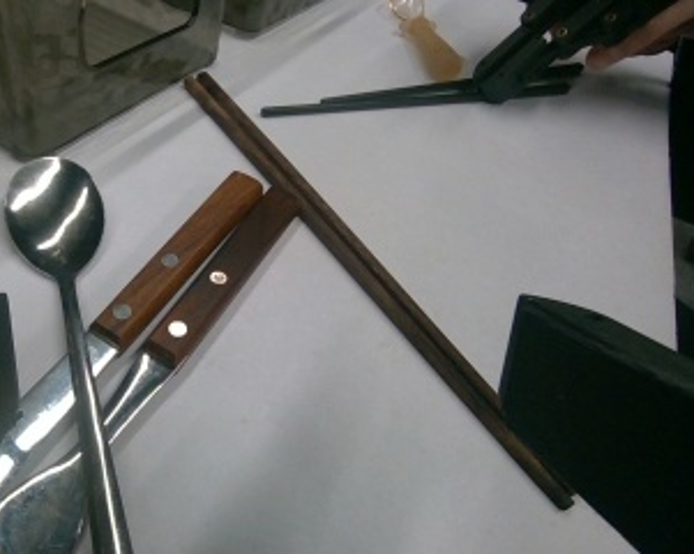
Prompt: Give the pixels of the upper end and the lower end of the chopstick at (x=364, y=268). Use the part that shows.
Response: (x=191, y=73) and (x=573, y=504)

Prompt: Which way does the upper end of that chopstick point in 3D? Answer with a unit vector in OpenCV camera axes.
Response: [-0.59, -0.71, 0.38]

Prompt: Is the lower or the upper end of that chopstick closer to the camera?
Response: the lower end

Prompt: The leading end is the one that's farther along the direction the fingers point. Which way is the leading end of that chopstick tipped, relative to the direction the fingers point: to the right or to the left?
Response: to the left

